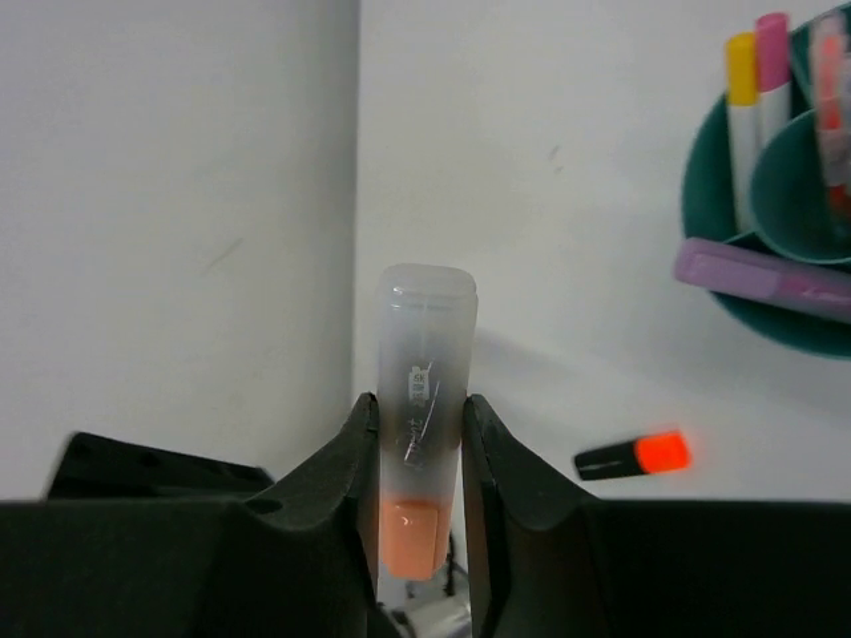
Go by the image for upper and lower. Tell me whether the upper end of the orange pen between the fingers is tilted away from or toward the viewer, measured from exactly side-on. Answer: Toward.
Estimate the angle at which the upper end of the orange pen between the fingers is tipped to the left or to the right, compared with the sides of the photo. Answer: Right by 2 degrees.
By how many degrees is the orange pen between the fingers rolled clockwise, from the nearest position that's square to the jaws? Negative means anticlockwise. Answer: 3
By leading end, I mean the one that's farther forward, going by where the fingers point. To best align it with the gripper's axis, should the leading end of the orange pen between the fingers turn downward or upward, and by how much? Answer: Turn it down by 72 degrees.
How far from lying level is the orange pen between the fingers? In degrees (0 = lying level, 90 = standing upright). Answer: 10 degrees.
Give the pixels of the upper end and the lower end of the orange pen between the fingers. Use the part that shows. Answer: (427, 265) and (413, 581)
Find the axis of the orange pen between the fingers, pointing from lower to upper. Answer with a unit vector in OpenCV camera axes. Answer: [0.04, -0.86, -0.51]
